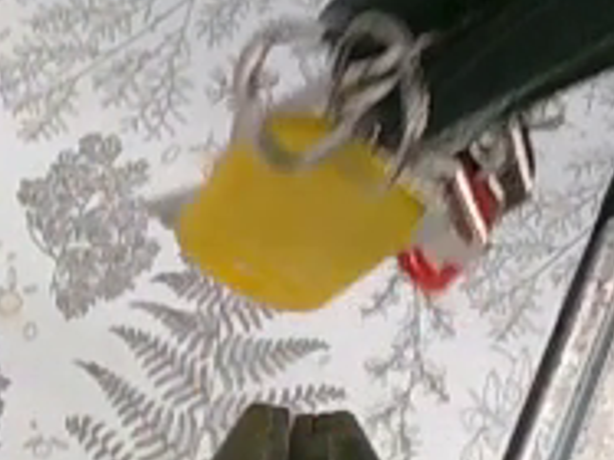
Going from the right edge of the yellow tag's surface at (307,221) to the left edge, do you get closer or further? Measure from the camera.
Further.
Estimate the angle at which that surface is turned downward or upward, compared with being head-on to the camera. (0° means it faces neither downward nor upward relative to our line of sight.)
53 deg downward.
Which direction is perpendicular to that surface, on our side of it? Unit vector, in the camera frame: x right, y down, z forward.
[-0.21, 0.79, -0.58]
